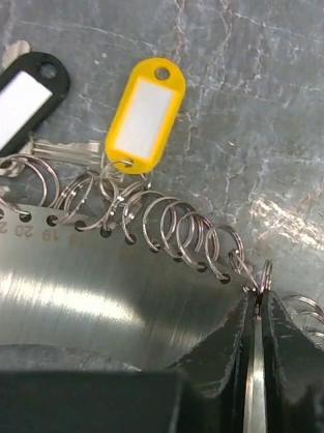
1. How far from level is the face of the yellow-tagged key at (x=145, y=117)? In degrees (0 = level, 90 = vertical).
1°.
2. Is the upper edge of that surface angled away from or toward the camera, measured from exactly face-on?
Away from the camera.
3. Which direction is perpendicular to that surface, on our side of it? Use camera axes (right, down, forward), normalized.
[-0.05, -0.10, -0.99]
